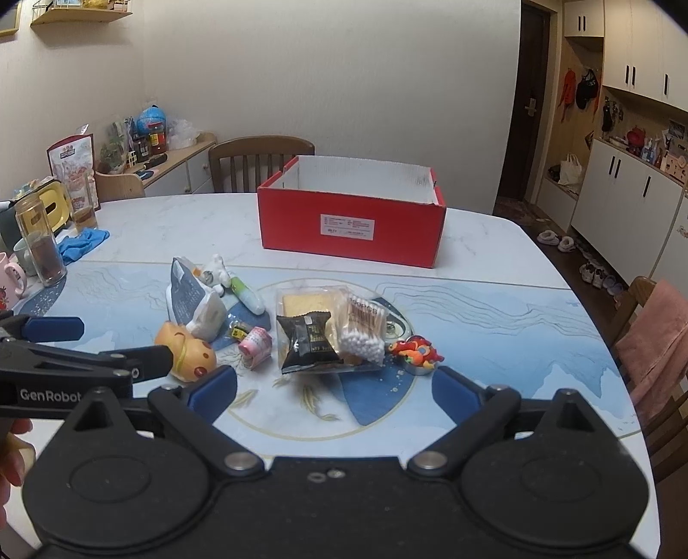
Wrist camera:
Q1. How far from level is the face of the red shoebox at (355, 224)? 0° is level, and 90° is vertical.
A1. 88 degrees.

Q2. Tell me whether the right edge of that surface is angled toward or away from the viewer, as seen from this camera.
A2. Toward the viewer.

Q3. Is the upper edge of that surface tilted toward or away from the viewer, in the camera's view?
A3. Toward the viewer.

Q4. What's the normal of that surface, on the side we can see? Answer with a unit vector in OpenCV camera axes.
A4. [-0.17, 0.61, -0.77]

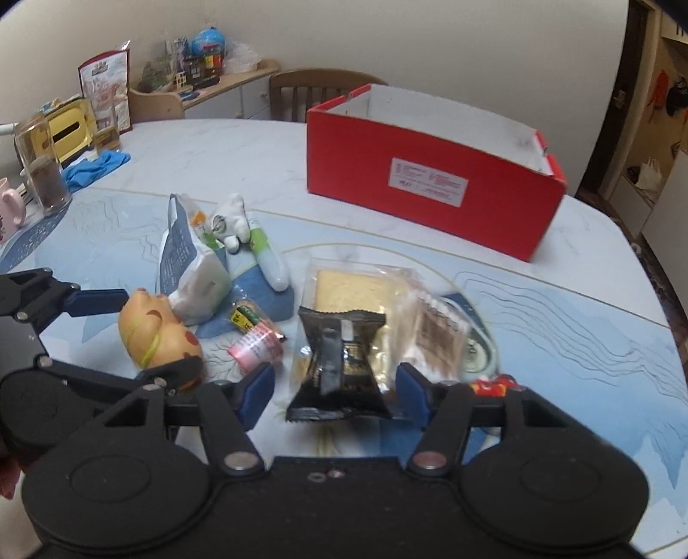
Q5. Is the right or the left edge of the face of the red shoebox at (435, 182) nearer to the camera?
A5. The right edge.

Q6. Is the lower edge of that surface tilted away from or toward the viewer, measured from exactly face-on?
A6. Away from the viewer.

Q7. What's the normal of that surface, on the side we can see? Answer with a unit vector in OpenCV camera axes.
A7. [-0.40, 0.68, -0.62]

